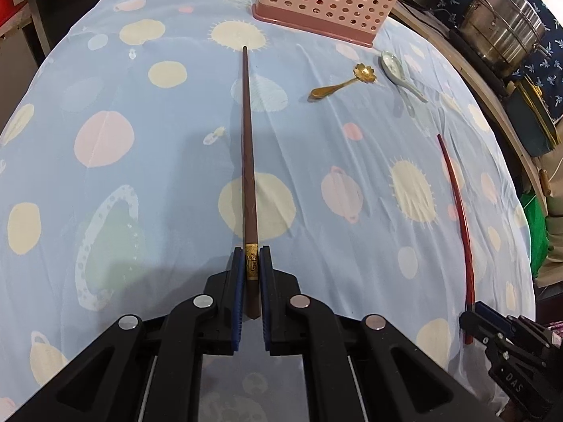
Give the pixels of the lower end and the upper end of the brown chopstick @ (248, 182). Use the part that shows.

(253, 319) and (244, 46)

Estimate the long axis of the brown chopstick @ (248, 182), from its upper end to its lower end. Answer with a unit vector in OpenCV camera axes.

[0.09, 0.91, -0.41]

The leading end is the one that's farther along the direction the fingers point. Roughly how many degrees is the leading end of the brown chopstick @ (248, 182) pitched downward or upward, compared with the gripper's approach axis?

45 degrees up.

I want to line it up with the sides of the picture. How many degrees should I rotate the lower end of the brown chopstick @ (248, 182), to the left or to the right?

Turn it 2 degrees left.

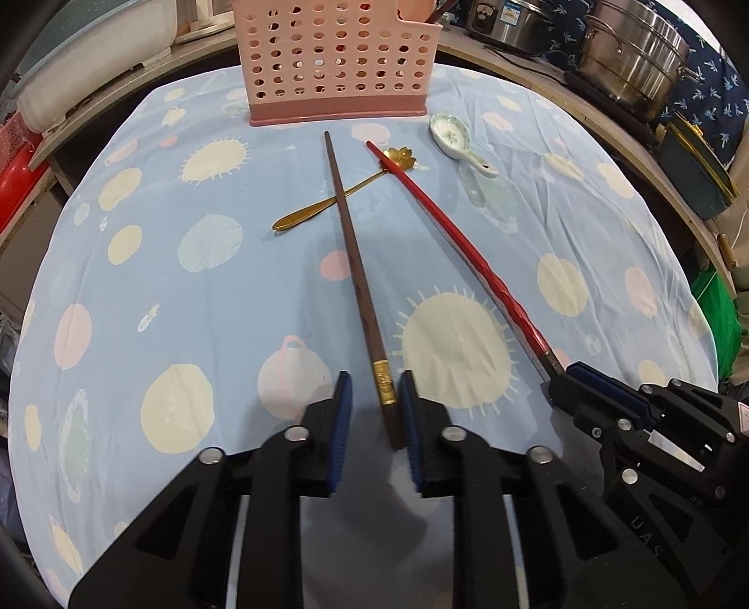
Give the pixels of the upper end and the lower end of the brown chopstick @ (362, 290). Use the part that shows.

(326, 131) and (400, 449)

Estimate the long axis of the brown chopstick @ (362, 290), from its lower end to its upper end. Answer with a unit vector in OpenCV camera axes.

[-0.22, -0.87, 0.44]

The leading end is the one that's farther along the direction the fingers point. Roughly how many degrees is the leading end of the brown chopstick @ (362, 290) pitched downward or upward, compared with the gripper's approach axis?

48 degrees up.

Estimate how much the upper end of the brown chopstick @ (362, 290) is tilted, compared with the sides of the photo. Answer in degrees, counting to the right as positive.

-13

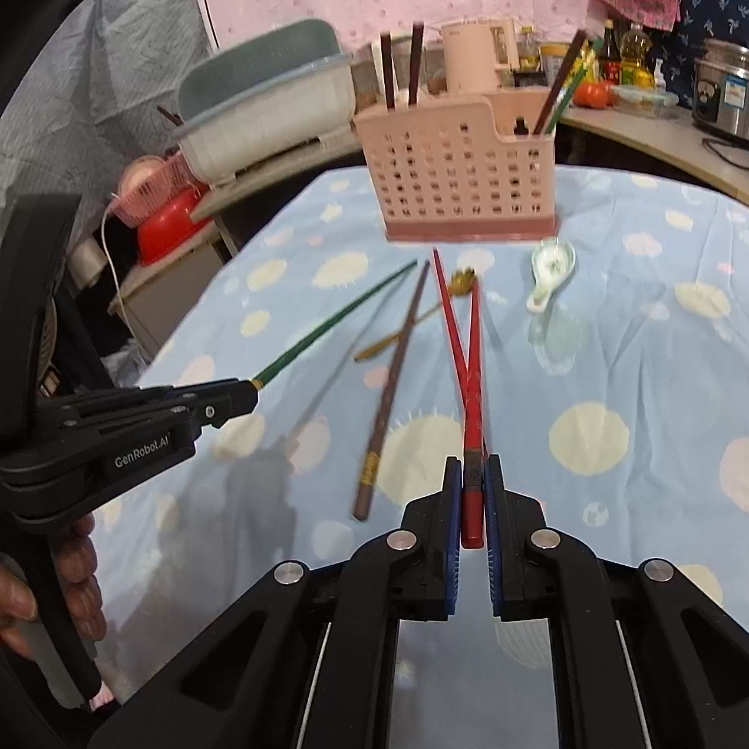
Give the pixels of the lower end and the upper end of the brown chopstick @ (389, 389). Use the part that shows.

(358, 520) and (428, 260)

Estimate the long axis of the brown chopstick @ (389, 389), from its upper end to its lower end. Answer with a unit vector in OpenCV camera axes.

[-0.24, 0.76, -0.61]

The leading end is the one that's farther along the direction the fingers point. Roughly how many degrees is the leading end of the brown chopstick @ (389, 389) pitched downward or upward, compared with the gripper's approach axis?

35 degrees up.

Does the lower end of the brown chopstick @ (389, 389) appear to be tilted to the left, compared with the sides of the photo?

Yes.

